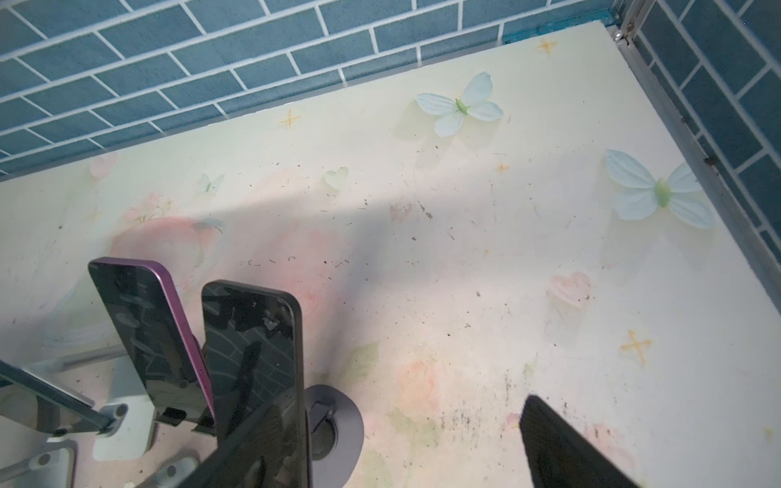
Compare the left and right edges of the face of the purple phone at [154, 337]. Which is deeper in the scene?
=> left
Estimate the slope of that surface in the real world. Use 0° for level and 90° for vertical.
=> 43°
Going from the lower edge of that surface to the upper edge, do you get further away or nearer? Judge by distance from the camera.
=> nearer
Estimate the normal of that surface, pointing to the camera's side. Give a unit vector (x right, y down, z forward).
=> x=-0.25, y=0.34, z=-0.91
